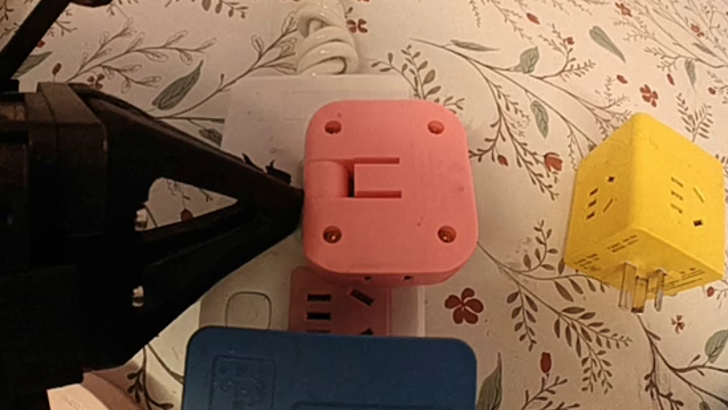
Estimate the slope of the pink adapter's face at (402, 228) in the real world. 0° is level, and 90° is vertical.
7°.
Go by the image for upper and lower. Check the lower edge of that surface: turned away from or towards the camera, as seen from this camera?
Towards.
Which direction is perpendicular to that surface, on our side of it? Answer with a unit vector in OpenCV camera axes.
(0.01, -0.41, -0.91)
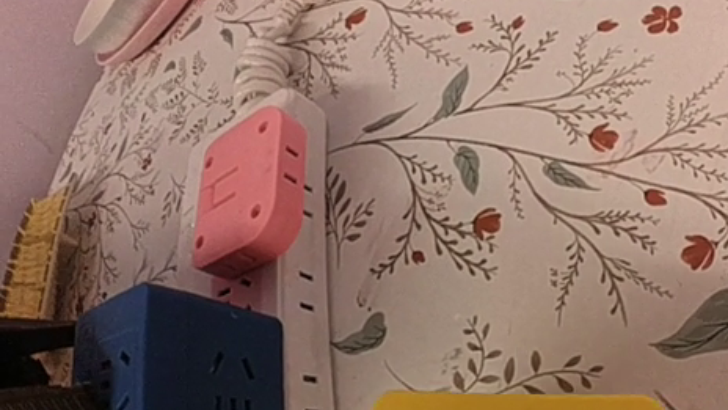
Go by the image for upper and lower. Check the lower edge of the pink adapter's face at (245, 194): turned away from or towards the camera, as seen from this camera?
Towards.
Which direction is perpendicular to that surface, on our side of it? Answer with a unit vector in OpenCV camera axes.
(-0.61, -0.38, -0.70)
